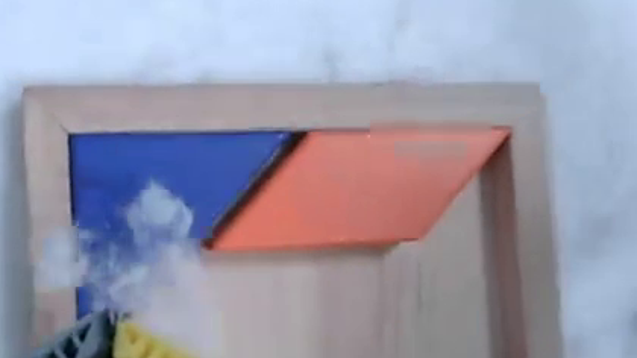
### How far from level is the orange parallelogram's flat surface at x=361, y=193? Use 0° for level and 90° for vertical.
5 degrees.

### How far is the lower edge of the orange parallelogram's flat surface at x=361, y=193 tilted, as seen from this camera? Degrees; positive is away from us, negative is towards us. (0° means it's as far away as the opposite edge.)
4

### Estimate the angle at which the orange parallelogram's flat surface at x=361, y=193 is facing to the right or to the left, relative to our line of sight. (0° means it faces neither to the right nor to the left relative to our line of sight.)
28 degrees to the right.

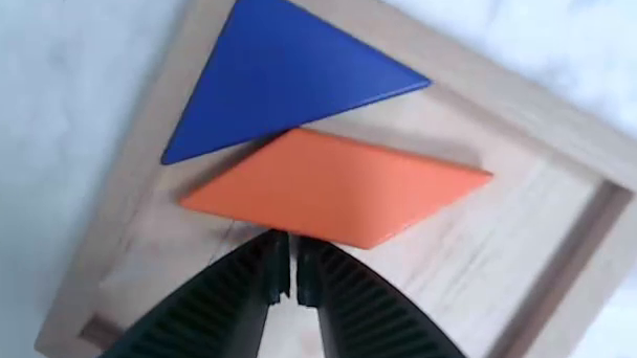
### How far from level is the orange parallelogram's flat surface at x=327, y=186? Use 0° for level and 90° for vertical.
3 degrees.

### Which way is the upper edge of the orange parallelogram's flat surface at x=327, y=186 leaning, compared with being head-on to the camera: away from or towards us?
Towards us.

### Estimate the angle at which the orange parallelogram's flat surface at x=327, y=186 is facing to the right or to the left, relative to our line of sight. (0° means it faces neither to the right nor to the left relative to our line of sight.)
0 degrees.

